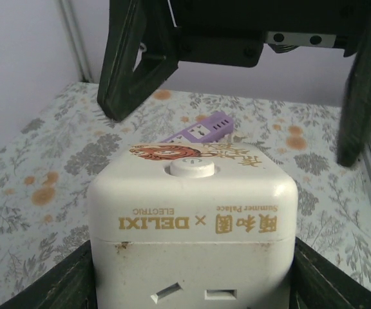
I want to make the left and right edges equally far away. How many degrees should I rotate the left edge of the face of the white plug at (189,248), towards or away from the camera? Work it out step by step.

Normal (right, down, forward): [0.00, 0.23, -0.97]
Result: Turn it 1 deg away from the camera

